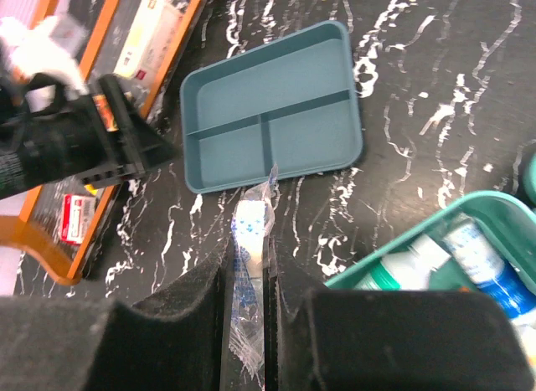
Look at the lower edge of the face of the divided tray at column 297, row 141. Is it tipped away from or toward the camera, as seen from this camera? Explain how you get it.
Normal (right, down, forward): x=-0.45, y=-0.09, z=-0.89
Result: toward

